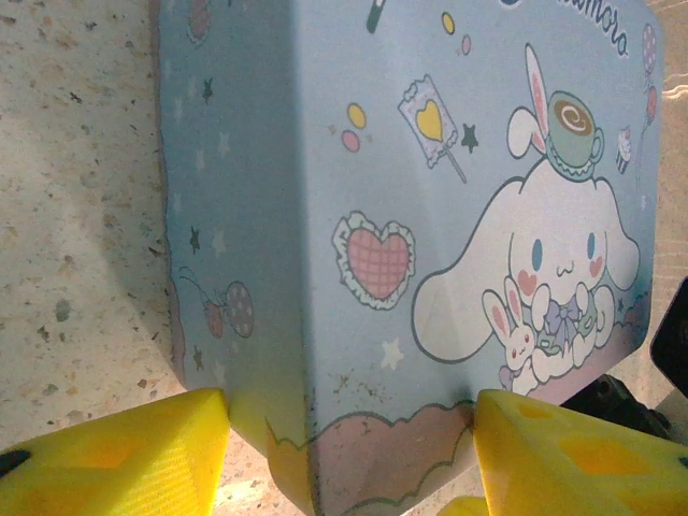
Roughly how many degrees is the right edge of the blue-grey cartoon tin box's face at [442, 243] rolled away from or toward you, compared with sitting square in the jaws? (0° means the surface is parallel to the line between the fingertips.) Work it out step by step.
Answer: Normal (right, down, forward): x=0.61, y=0.07, z=-0.79
Line between the fingertips: x=1.00, y=0.00, z=-0.02
Result: Away by 39°.
